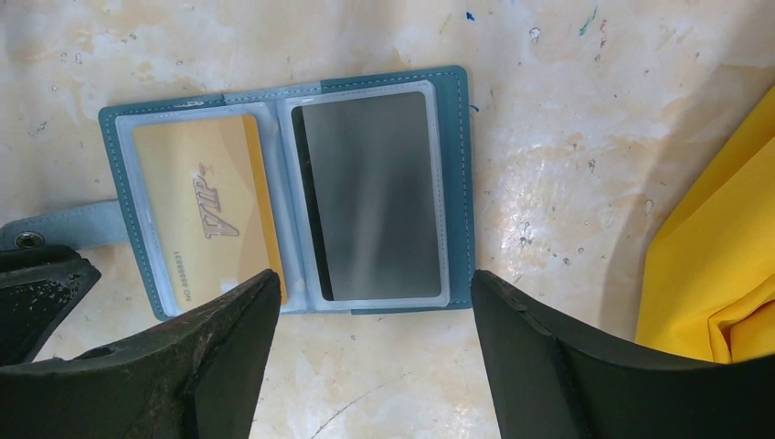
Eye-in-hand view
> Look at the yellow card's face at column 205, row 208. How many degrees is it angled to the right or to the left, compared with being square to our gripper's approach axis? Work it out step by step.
Normal (right, down, forward): [-0.08, 0.26, -0.96]
Fingers: [0.00, -0.76, 0.65]
Result: 6 deg to the left.
